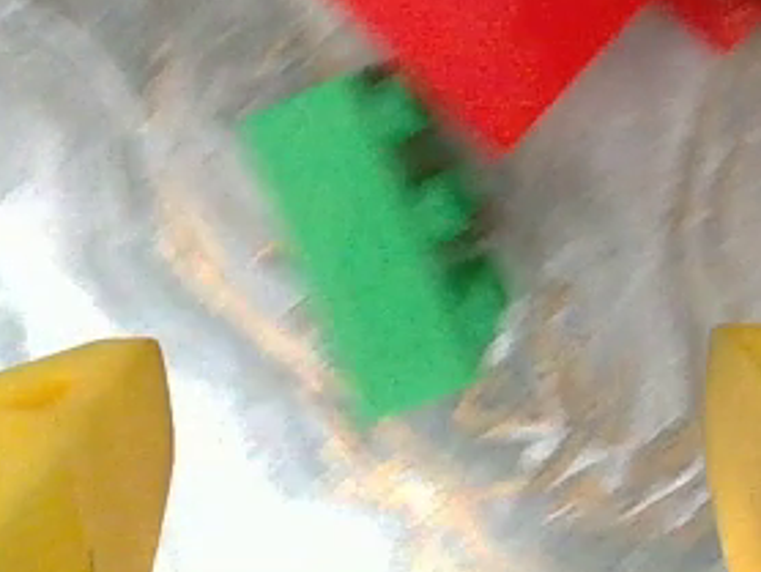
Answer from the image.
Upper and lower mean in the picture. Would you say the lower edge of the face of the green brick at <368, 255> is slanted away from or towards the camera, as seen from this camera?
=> Away
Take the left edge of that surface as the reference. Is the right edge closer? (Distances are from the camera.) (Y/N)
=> Y
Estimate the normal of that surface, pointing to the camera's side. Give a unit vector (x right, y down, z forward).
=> (-0.23, 0.25, -0.94)
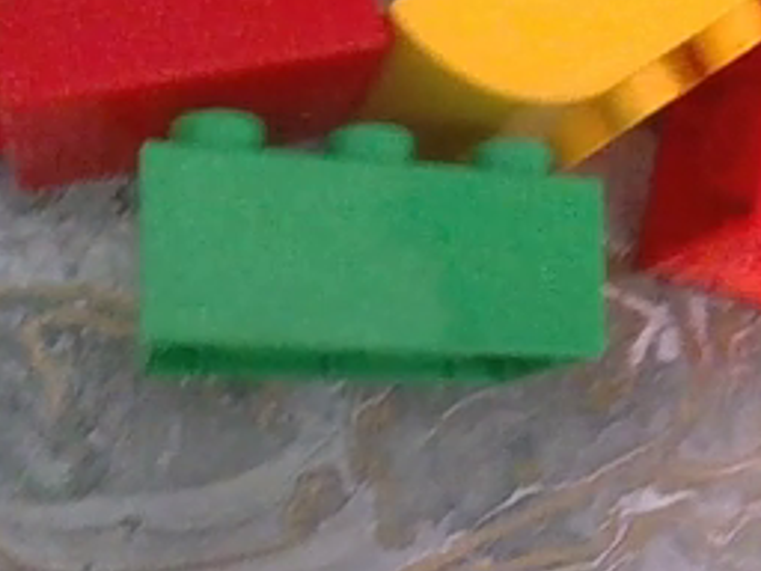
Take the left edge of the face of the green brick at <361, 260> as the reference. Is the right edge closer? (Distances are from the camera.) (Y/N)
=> N
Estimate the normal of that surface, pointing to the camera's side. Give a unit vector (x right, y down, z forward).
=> (0.23, -0.17, -0.96)
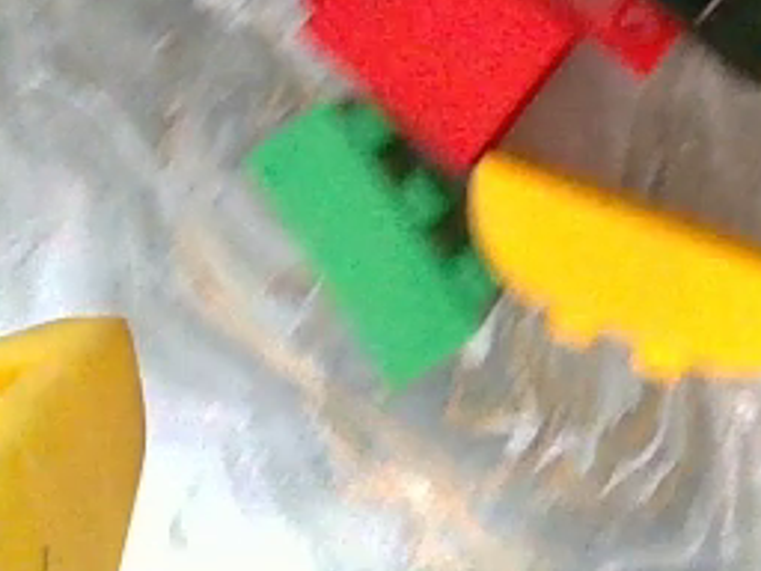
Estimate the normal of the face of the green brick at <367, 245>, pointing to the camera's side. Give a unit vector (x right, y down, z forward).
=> (-0.22, 0.17, -0.96)
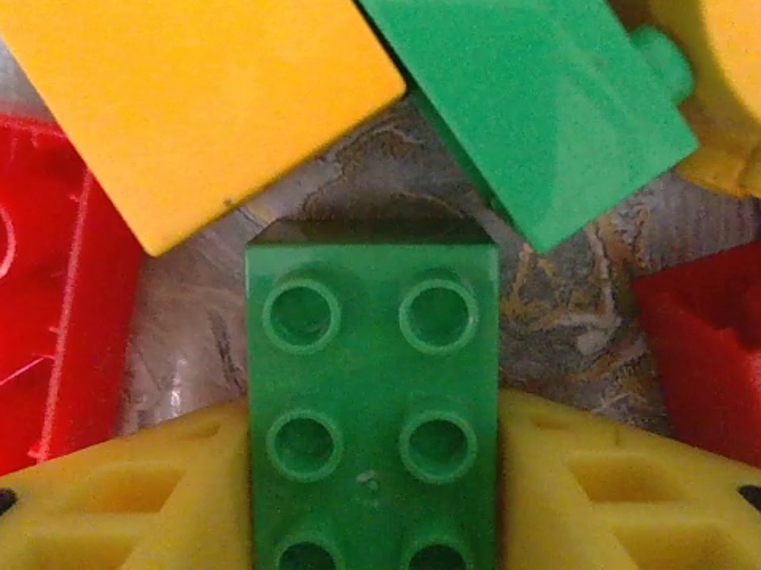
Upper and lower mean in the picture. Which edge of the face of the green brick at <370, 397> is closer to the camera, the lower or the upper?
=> Upper
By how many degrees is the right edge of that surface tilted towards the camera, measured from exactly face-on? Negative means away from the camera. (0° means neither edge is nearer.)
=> -3
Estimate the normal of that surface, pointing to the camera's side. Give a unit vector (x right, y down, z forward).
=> (0.06, 0.21, -0.98)
